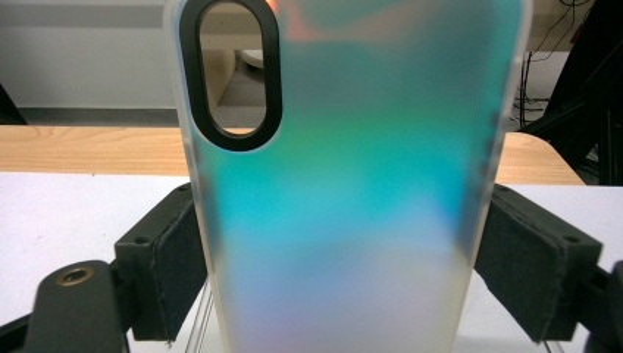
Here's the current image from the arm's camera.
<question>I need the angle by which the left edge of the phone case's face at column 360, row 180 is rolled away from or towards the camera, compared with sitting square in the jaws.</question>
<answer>Towards the camera by 2 degrees</answer>
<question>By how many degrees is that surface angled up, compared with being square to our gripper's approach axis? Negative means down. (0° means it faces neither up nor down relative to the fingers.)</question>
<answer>-7</answer>
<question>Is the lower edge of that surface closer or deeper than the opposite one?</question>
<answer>Deeper</answer>
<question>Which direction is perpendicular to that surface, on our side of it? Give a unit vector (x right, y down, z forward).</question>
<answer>x=0.03, y=0.43, z=-0.90</answer>
